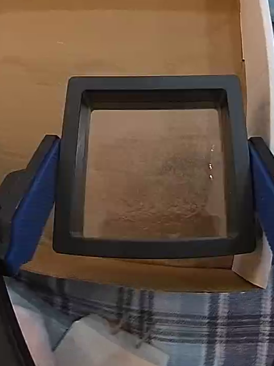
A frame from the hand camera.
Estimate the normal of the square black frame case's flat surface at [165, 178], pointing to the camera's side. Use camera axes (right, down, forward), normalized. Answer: (-0.13, -0.16, -0.98)
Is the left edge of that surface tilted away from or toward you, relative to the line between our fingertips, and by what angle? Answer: 6° away from me
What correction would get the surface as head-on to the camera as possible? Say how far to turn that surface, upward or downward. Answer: turn it 10° downward
